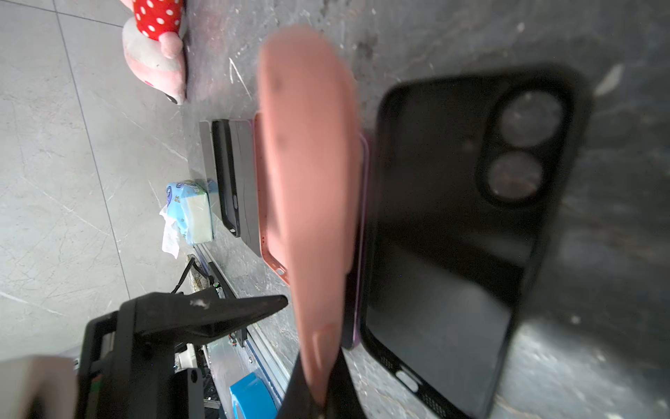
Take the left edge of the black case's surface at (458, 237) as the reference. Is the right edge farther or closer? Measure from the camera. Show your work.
Normal (right, down, forward): (-0.75, 0.18, -0.64)
Result: closer
